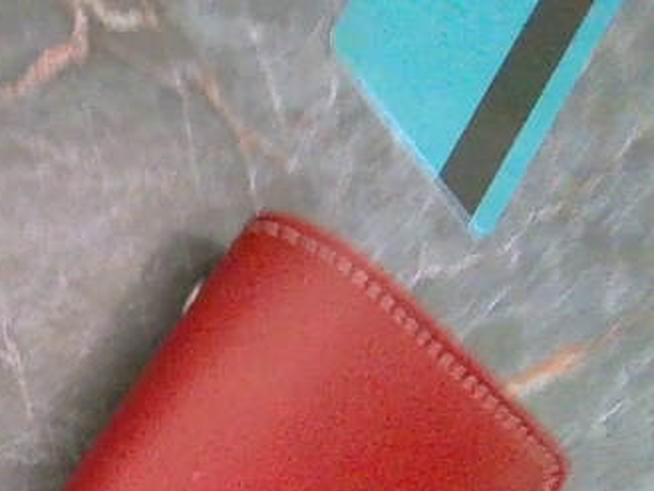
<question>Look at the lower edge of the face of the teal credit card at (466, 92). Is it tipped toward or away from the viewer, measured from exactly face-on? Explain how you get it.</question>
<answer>Normal (right, down, forward): [0.71, -0.08, -0.70]
Result: toward</answer>
